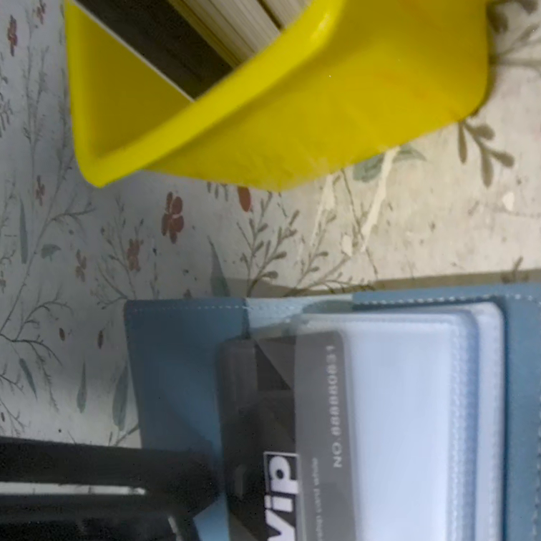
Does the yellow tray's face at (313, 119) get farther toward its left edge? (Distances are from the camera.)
no
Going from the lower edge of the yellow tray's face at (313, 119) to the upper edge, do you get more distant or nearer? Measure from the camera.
nearer
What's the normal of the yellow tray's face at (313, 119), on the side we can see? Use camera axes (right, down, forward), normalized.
(0.20, 0.97, -0.10)
